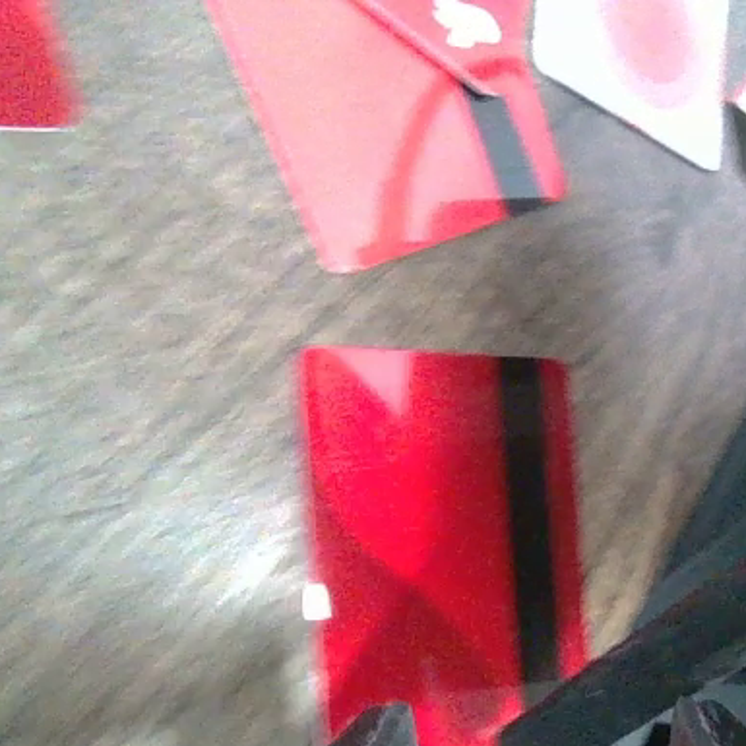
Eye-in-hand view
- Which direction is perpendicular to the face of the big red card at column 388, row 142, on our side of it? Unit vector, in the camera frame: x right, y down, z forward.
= (0.48, -0.13, -0.87)
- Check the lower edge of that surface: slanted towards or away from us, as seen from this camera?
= towards
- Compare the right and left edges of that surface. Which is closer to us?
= left
